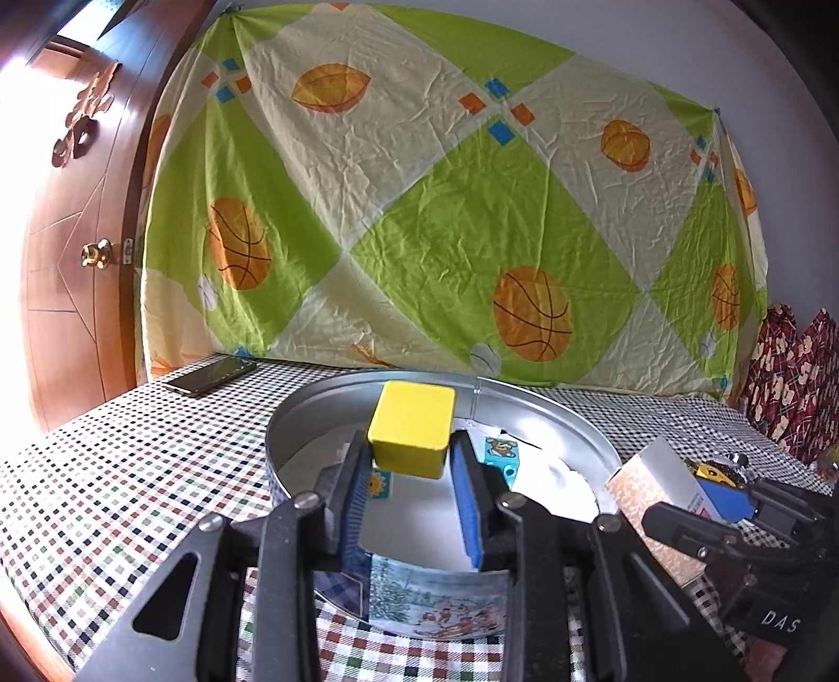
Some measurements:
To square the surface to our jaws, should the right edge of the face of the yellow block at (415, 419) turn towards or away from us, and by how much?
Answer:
Turn it away from us by 2 degrees.
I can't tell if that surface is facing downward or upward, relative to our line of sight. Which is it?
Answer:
Upward.
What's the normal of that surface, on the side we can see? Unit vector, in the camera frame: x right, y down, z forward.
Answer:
(-0.01, -0.75, -0.66)
